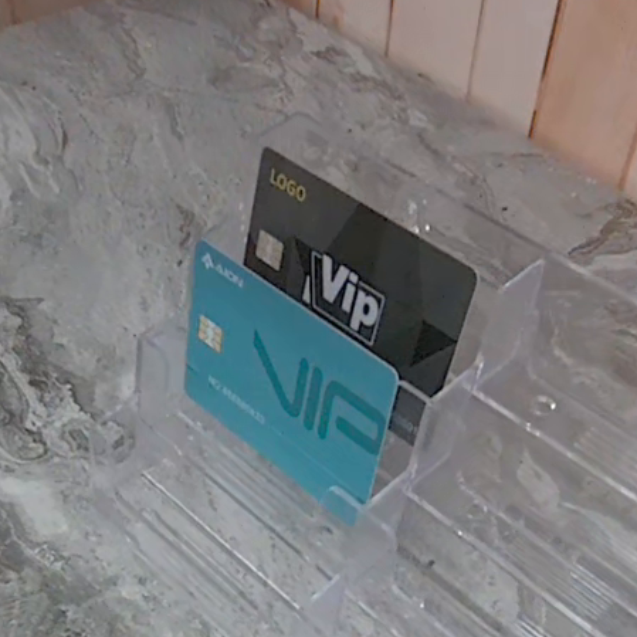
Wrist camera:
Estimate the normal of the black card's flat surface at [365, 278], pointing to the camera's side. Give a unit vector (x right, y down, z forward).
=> [-0.68, 0.18, -0.71]
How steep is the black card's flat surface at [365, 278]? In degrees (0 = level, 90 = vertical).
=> 76 degrees
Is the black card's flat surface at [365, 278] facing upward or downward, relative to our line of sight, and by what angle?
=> down by 11 degrees
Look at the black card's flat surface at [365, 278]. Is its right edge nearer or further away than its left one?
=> nearer
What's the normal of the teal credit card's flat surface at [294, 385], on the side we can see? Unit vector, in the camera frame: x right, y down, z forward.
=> [-0.69, 0.24, -0.68]
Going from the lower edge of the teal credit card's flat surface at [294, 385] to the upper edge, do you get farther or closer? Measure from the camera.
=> closer
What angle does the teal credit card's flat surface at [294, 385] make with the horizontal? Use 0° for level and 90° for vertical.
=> 80 degrees
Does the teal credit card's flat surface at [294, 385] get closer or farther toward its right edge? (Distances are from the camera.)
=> closer
